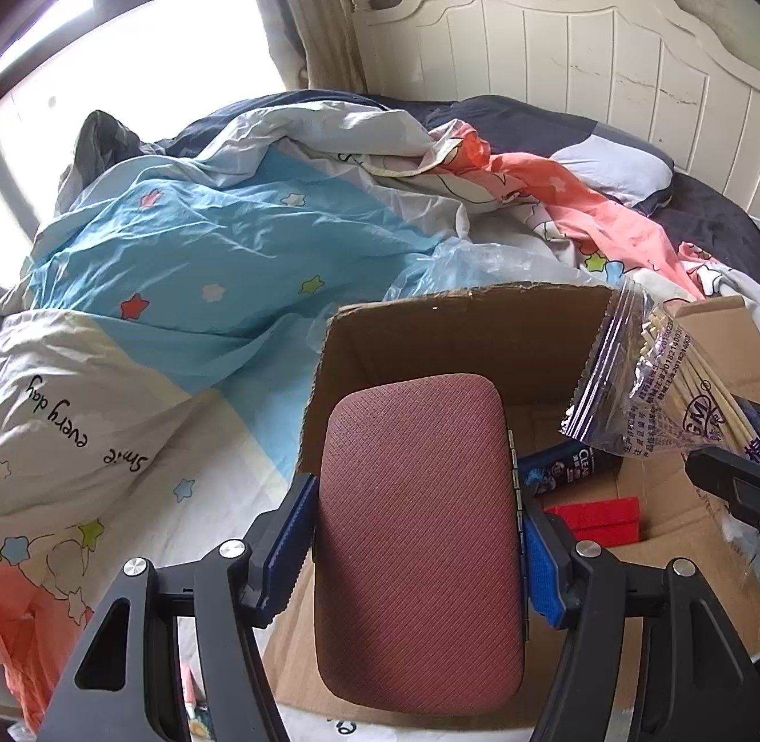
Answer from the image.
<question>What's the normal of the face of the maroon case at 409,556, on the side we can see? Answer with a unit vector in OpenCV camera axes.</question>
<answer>[-0.35, -0.51, -0.78]</answer>
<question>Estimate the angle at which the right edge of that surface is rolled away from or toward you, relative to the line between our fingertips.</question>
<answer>17° toward</answer>
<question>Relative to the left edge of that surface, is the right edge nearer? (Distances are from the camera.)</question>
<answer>yes</answer>
